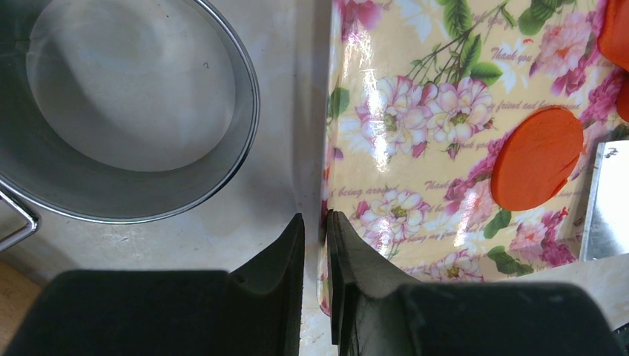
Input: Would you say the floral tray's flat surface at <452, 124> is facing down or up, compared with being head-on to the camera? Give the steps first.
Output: Normal (right, down, forward): [0.28, 0.42, -0.86]
Result: down
